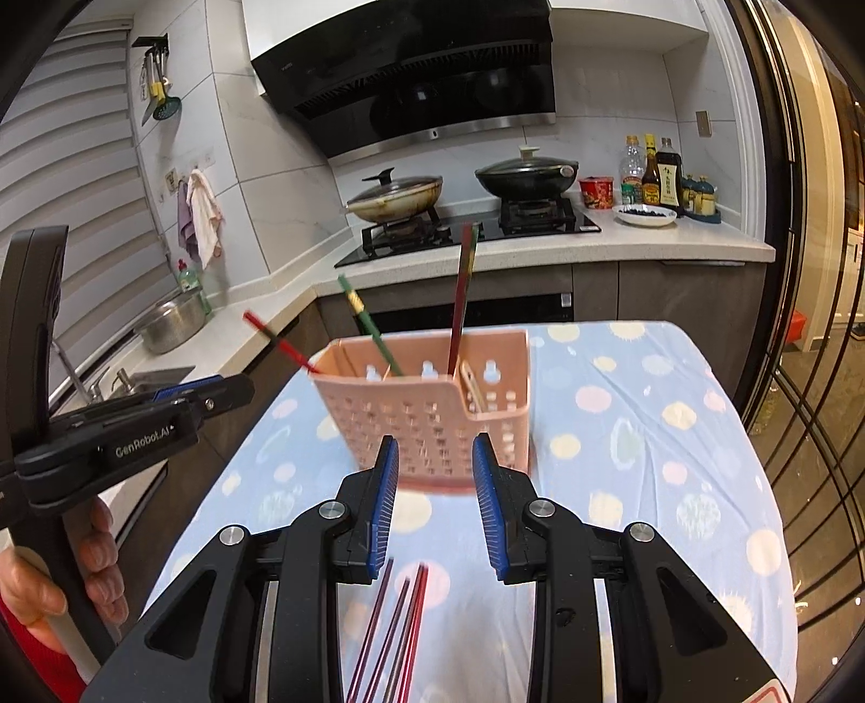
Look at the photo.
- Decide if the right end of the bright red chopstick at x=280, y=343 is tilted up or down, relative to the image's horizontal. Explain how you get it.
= Ends: right x=318, y=373; left x=244, y=312
Result: Down.
